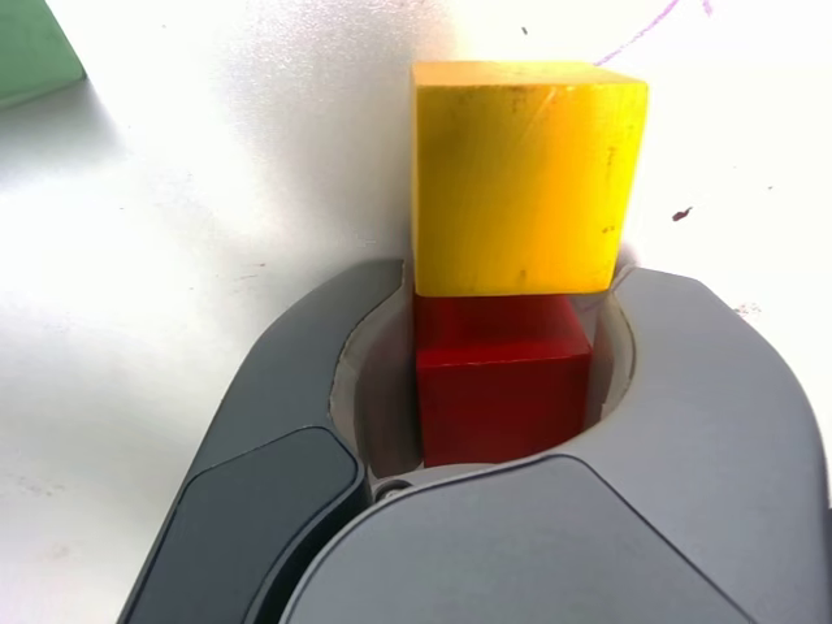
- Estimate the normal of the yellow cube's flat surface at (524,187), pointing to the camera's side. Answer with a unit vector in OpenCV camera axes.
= x=0.00, y=0.50, z=-0.87
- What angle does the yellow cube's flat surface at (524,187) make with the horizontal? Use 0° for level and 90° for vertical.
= 3°
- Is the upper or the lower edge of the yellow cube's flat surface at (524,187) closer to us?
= upper
